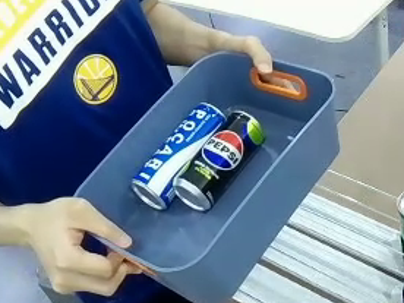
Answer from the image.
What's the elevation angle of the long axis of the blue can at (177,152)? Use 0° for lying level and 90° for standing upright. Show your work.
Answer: Ends: upper (213,105); lower (141,200)
Axis, lower to upper (right, down, forward): x=0.56, y=-0.75, z=0.34
Up: x=-0.31, y=-0.66, z=-0.68
Result: 5 degrees
